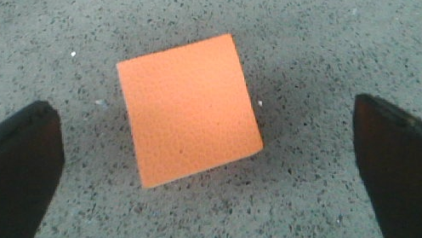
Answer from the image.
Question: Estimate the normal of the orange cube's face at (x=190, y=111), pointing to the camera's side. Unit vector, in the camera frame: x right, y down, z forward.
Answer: [0.07, -0.14, -0.99]

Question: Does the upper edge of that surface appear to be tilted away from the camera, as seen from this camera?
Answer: yes

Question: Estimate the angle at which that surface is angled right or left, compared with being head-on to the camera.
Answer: 1 degree right

